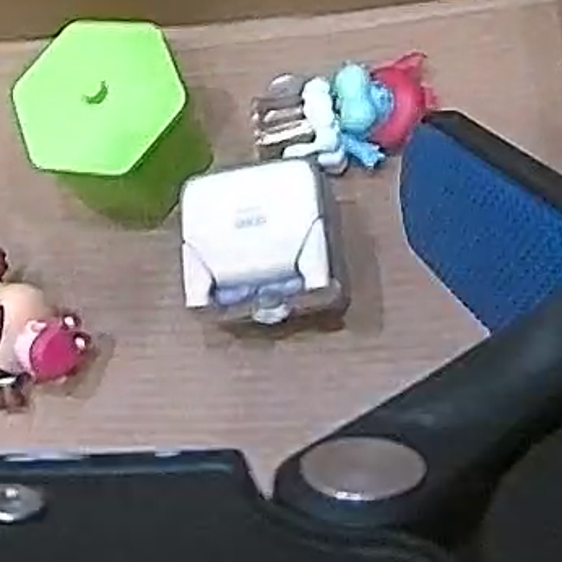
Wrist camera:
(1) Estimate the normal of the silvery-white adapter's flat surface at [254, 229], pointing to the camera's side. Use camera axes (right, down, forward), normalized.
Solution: x=-0.17, y=-0.20, z=-0.97
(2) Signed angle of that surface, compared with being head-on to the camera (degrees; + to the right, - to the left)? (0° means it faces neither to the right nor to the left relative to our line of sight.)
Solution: -11
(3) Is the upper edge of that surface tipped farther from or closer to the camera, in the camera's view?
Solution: Farther from the camera.
